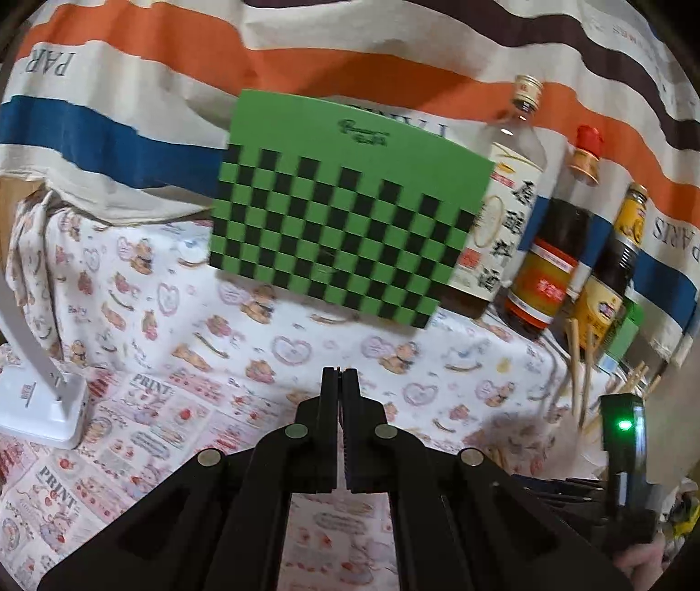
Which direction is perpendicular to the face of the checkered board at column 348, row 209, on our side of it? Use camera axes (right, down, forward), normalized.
[-0.05, 0.44, -0.90]
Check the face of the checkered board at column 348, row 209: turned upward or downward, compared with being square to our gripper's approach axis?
Down.
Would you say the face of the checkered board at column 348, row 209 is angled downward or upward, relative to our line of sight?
Down.
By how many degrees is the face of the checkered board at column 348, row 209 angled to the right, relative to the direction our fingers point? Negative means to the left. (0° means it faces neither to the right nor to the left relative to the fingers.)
-6
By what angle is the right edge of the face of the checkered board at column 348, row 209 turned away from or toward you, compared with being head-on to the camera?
3° toward.
